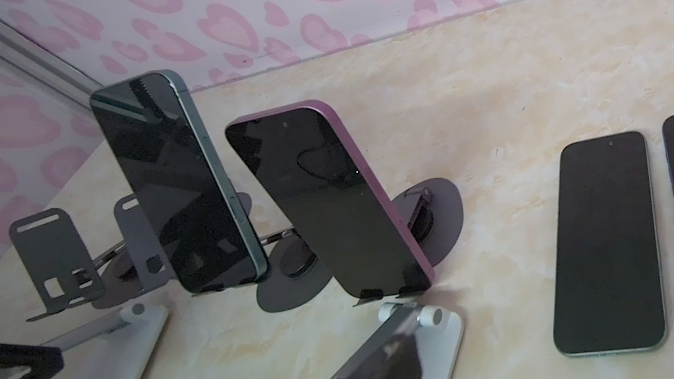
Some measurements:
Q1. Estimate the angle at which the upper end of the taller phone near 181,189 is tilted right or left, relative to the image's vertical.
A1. 23 deg left

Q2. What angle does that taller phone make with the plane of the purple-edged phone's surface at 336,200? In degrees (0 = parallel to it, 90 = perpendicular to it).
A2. 17 deg

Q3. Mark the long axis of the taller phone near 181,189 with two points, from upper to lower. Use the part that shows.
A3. 132,76 and 227,295

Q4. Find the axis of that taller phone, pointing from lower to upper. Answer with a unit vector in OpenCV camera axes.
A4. [-0.32, -0.92, -0.22]

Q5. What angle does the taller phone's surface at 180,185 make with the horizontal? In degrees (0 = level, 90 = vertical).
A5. 54 deg

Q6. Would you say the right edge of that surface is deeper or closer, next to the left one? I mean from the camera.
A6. Closer

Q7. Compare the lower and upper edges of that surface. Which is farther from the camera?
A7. Lower

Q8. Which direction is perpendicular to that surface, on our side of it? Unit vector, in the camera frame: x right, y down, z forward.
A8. [-0.59, 0.38, -0.72]

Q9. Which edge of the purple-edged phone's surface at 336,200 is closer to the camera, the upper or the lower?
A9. Upper

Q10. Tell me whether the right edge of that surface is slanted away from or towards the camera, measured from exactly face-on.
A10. Towards

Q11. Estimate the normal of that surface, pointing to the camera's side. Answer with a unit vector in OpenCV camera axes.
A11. [-0.48, 0.63, -0.61]

